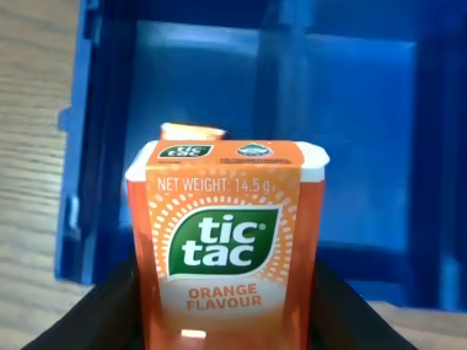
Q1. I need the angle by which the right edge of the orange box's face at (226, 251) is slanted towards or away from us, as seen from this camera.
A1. 1° away

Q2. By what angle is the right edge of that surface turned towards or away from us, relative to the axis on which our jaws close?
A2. 3° away

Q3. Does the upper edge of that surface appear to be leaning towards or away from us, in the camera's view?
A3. towards

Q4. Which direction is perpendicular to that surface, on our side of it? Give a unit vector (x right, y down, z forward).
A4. x=0.03, y=0.25, z=-0.97

